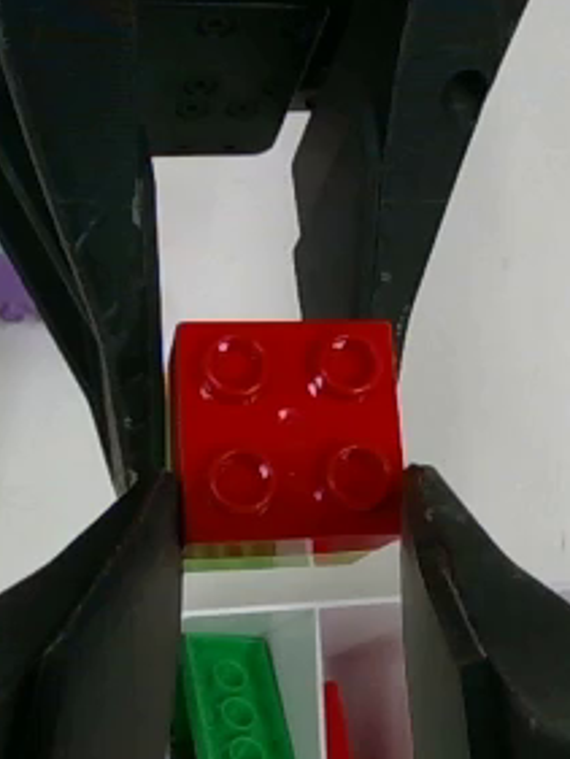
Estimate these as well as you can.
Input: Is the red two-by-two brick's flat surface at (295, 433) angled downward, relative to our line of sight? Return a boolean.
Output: false
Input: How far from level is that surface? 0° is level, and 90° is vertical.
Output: 12 degrees
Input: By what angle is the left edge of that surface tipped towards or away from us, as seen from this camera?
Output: 8 degrees towards
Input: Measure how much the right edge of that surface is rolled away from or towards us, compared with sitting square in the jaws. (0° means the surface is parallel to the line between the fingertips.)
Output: 10 degrees away
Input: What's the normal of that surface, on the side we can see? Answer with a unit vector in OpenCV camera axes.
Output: x=0.12, y=-0.29, z=-0.95
